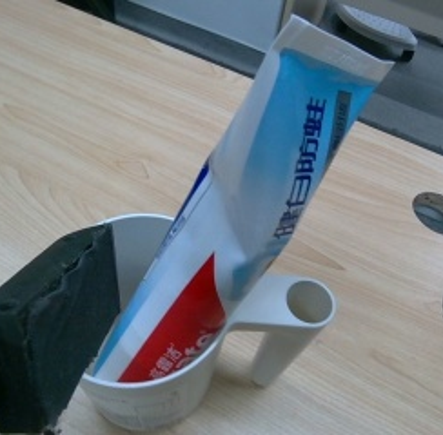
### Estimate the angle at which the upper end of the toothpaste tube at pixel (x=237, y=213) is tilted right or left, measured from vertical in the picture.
33° right.

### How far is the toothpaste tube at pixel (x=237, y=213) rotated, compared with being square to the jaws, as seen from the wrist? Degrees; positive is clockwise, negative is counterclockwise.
30

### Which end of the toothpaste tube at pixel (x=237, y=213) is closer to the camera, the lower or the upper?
The upper end.

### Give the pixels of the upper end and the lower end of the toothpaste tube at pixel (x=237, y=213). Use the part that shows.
(x=350, y=36) and (x=123, y=391)

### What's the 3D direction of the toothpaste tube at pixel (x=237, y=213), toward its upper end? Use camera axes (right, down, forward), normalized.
x=0.46, y=-0.75, z=-0.48

